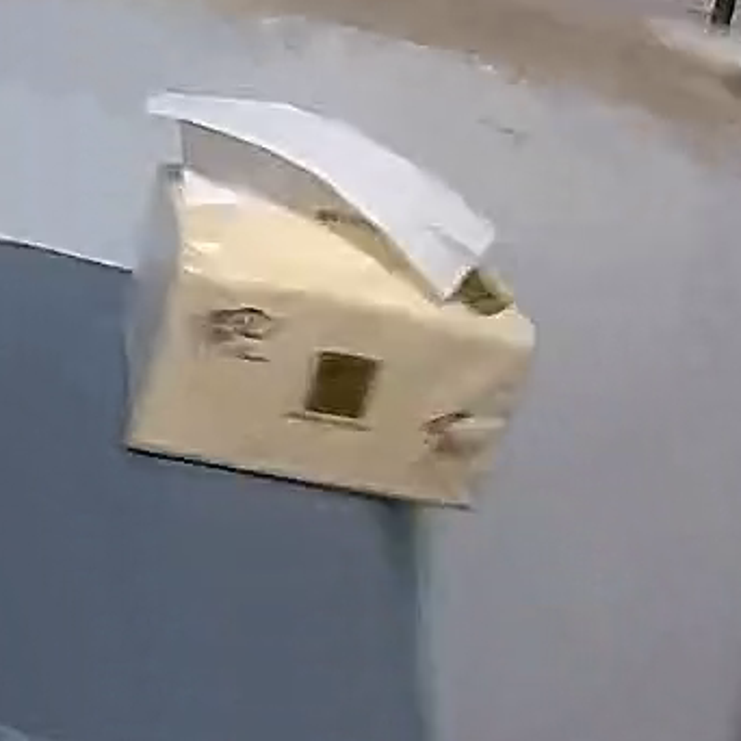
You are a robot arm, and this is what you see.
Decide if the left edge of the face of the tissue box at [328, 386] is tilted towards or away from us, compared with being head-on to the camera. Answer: Towards us.
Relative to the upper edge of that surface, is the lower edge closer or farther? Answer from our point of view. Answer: Farther.
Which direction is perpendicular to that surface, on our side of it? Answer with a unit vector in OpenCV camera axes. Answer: x=0.19, y=0.49, z=-0.85
